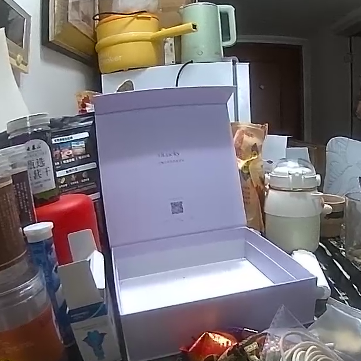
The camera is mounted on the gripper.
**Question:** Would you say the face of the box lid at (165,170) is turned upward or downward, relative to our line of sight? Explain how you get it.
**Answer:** Normal (right, down, forward): x=0.16, y=-0.24, z=-0.96
Result: Up

